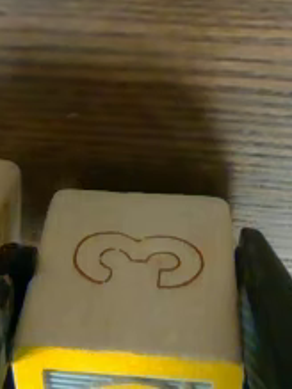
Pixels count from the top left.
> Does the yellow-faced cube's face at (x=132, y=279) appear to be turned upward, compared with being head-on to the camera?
yes
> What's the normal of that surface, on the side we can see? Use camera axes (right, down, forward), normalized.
x=0.02, y=-0.69, z=-0.72
